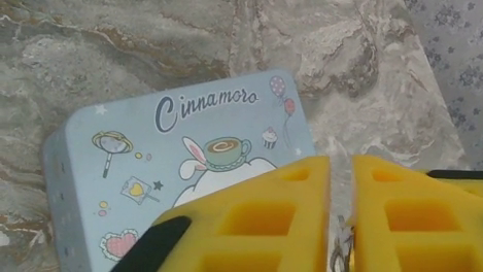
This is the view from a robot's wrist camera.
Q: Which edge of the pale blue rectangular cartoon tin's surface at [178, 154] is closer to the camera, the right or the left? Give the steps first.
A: Normal (right, down, forward): [0.53, -0.16, -0.83]
Result: Left
